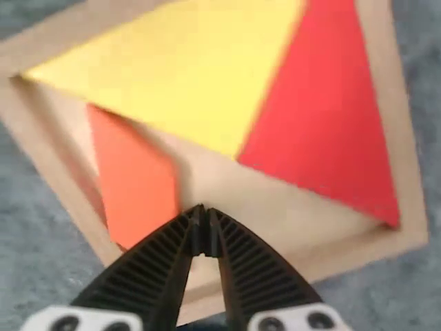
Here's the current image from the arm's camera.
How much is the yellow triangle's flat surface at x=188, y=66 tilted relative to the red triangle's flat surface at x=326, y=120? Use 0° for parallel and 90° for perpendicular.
2°
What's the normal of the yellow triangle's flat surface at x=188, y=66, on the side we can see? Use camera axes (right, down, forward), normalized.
(0.01, 0.38, -0.92)
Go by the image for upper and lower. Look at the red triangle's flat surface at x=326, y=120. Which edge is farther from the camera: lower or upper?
lower
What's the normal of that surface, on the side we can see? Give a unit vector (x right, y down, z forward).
(0.03, 0.35, -0.93)
